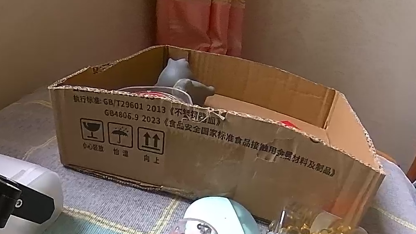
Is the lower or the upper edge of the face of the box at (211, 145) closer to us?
upper
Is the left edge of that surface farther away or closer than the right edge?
farther away
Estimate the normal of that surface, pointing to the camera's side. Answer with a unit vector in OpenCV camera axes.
[-0.23, 0.34, -0.91]
